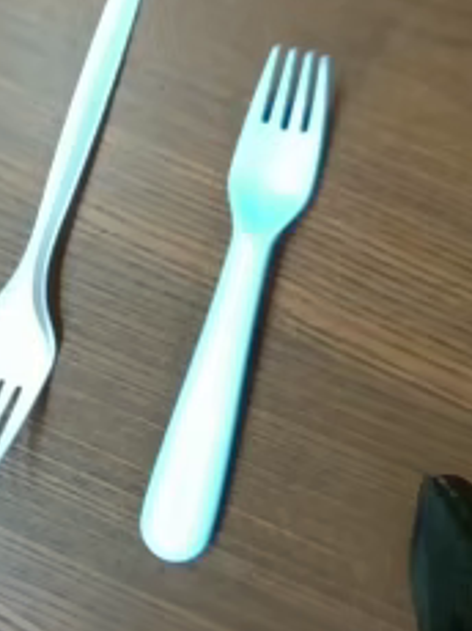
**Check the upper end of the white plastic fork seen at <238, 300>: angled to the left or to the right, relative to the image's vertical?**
to the right

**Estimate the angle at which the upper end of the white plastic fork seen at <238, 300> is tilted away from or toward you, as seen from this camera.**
5 degrees toward me

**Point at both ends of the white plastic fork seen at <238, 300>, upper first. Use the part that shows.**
<306, 52> and <167, 560>

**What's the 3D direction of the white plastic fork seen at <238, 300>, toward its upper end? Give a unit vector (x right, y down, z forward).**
x=0.27, y=-0.96, z=-0.10

